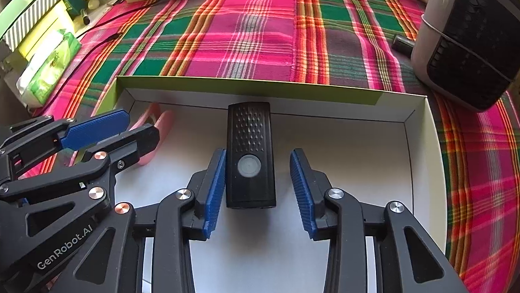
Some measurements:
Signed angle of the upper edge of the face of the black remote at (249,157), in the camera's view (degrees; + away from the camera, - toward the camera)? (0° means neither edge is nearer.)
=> 18
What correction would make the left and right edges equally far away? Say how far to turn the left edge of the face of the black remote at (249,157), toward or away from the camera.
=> turn it toward the camera by 9°
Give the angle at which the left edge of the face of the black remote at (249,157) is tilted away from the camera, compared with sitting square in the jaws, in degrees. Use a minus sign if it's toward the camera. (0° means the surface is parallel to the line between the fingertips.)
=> 7
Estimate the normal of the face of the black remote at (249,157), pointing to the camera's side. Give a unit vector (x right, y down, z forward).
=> (-0.10, -0.35, -0.93)
